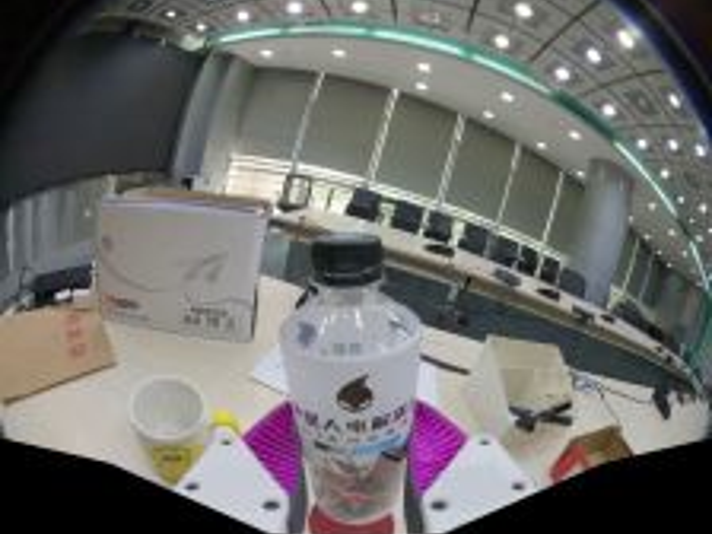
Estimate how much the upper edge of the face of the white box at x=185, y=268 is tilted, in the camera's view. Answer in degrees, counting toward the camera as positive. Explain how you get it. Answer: Normal (right, down, forward): (0.27, 0.32, -0.91)
Result: 20
